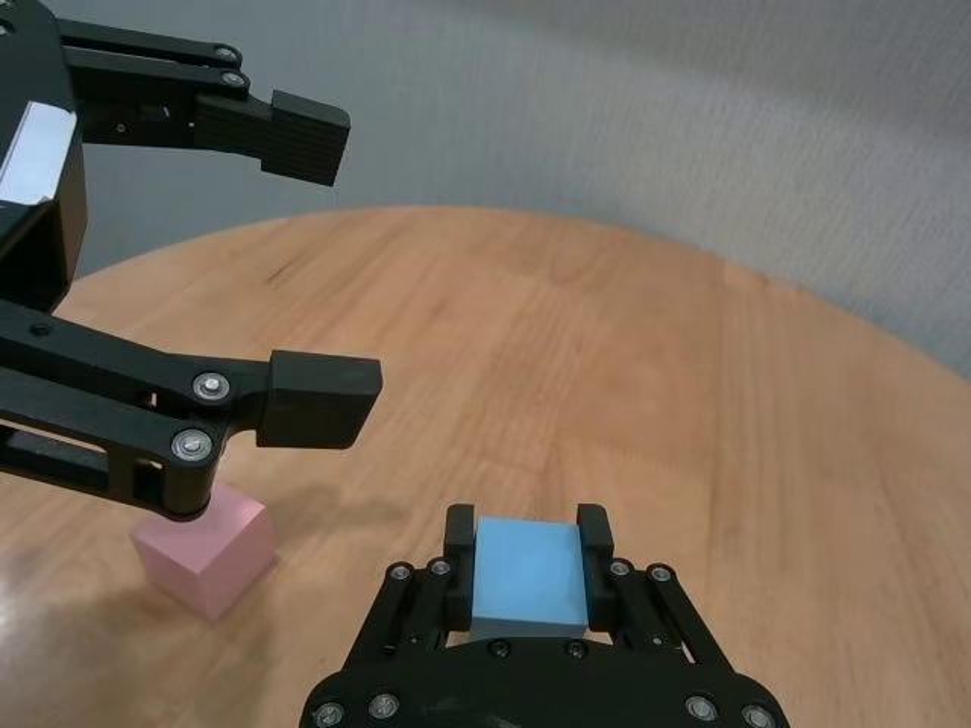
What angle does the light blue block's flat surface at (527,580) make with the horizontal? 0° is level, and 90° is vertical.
6 deg

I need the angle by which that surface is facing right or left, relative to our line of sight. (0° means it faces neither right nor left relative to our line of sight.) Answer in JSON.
{"direction": "right", "degrees": 9}

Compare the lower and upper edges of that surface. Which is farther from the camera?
upper

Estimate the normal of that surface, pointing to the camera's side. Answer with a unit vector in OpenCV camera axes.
[0.08, -0.71, -0.70]

